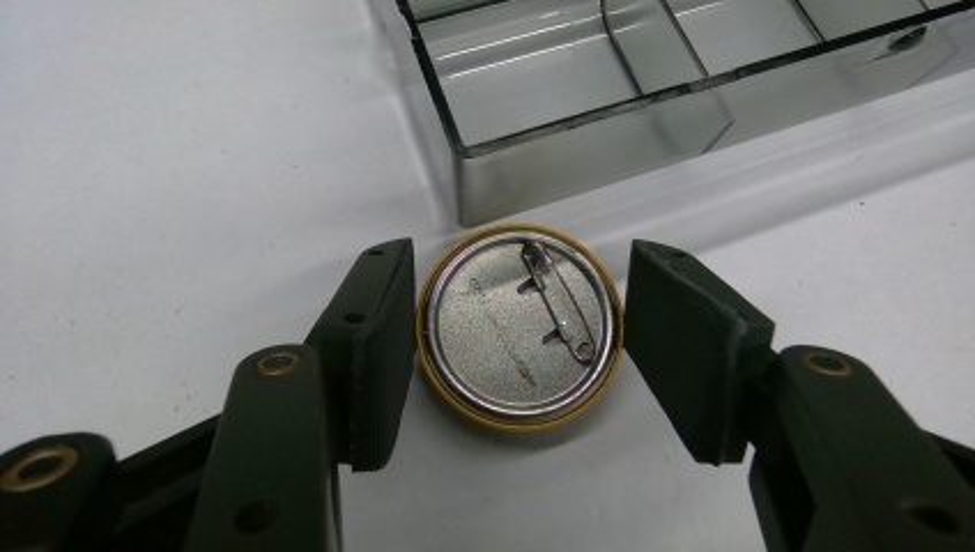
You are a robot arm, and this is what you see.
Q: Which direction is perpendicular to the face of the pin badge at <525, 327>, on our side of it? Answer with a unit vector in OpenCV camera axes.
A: (0.02, -0.25, -0.97)
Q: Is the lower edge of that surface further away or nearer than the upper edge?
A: Nearer
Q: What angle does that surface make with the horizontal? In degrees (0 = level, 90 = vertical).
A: 2°
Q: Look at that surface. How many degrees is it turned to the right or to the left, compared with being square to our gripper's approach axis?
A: 1° to the right
